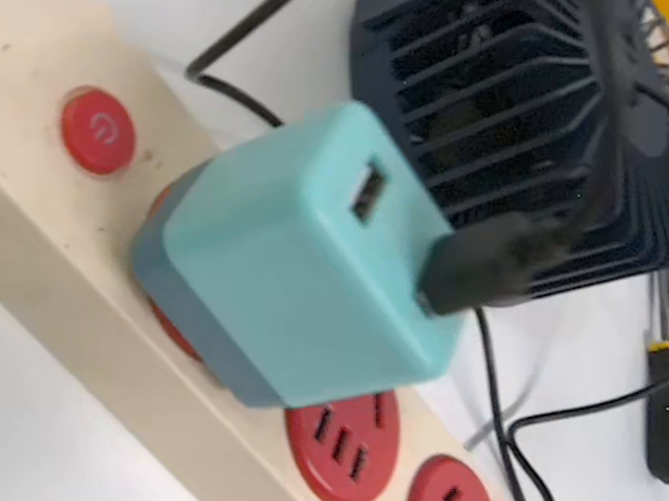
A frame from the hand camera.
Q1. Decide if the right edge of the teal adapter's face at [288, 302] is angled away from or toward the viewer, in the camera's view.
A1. Toward the viewer.

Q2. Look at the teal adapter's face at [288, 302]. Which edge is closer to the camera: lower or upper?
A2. The upper edge.

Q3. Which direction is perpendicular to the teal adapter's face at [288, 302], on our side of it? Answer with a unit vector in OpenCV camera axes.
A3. x=-0.34, y=0.61, z=-0.71

